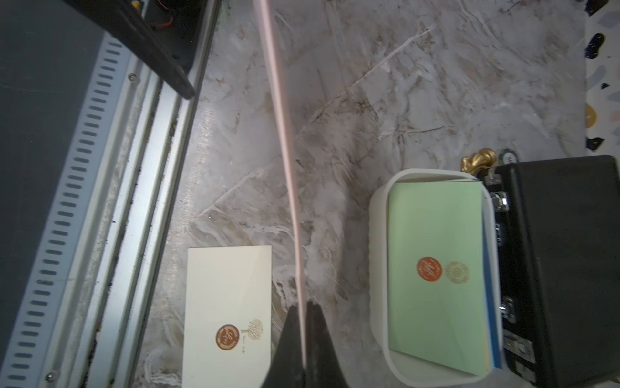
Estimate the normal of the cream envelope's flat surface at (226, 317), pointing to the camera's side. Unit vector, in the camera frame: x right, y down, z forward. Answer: x=0.17, y=-0.11, z=-0.98
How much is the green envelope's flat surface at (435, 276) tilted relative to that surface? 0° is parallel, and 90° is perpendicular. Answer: 35°.
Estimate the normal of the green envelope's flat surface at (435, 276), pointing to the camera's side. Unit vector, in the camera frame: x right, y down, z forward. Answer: x=-0.43, y=-0.07, z=-0.90
